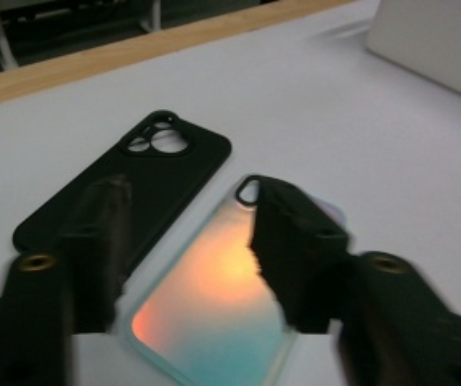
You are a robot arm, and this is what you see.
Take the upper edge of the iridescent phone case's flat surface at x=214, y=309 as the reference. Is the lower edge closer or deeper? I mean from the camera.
closer
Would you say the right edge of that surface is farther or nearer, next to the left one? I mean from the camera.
farther
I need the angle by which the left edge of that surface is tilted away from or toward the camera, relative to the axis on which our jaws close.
0°
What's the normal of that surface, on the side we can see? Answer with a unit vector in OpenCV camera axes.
[0.16, -0.67, -0.72]
